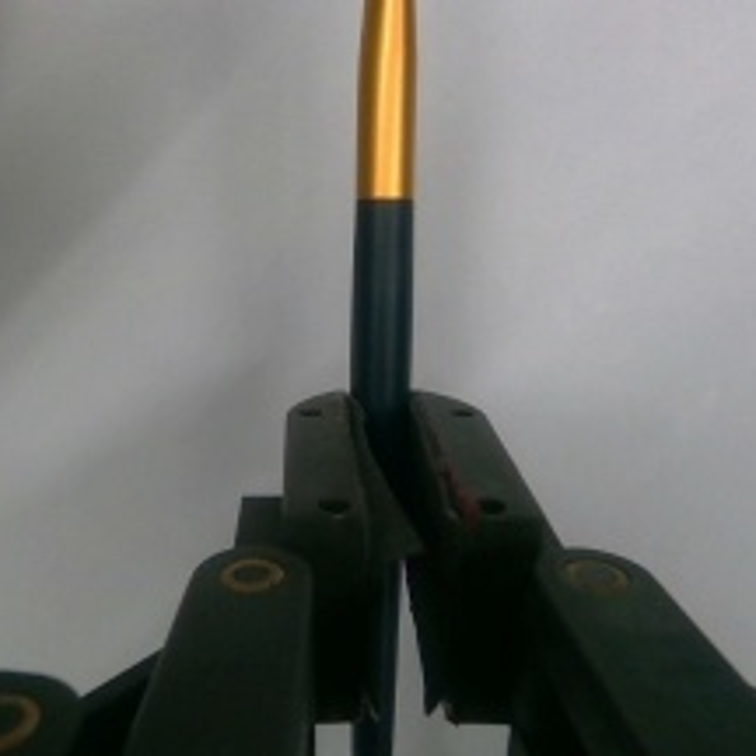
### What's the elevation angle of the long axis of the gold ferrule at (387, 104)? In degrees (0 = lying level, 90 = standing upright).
4°

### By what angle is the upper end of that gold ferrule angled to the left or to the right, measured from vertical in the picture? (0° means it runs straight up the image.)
3° to the right

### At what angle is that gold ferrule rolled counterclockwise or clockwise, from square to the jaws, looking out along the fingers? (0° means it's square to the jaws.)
2° clockwise

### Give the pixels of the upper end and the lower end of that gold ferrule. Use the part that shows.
(392, 1) and (382, 198)

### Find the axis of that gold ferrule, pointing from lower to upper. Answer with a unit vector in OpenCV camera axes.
[0.05, -0.99, -0.15]

